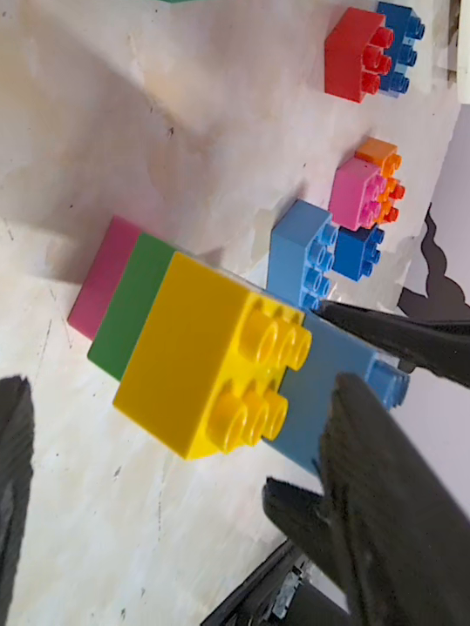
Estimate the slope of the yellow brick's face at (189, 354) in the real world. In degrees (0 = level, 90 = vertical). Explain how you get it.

Normal (right, down, forward): (-0.34, -0.04, -0.94)
Up: (0.85, 0.41, -0.32)
Result: 90 degrees

